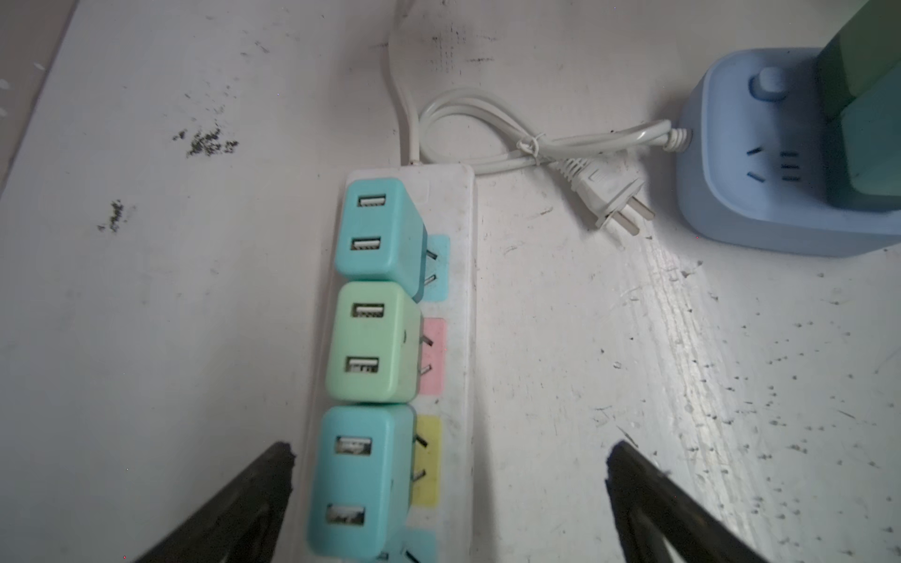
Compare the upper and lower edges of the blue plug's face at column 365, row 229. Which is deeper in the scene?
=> the upper edge
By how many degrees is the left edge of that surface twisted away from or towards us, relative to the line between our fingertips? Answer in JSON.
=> {"direction": "away", "degrees": 8}
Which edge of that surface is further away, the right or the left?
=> the left edge
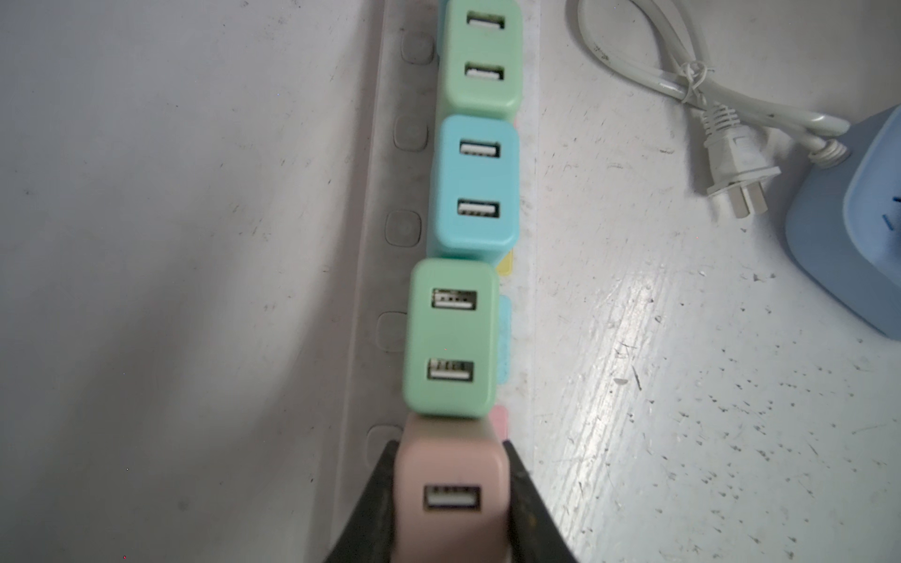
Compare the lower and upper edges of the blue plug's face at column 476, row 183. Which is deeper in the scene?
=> the upper edge
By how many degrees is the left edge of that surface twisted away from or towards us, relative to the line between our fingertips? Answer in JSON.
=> {"direction": "towards", "degrees": 4}
